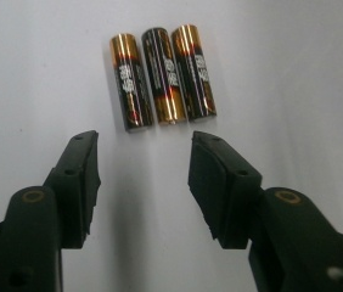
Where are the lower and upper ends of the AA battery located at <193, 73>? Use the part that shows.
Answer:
<202, 118> and <184, 25>
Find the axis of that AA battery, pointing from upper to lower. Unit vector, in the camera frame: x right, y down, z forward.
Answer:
[0.16, 0.98, -0.11]
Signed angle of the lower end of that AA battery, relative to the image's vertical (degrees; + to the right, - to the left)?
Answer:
11
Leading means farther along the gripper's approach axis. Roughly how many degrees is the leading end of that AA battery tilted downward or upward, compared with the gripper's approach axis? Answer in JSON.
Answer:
{"direction": "up", "degrees": 64}
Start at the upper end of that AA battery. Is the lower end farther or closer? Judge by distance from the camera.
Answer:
Closer.
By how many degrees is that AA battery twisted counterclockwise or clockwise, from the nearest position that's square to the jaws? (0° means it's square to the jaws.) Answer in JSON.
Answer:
{"direction": "CCW", "degrees": 9}
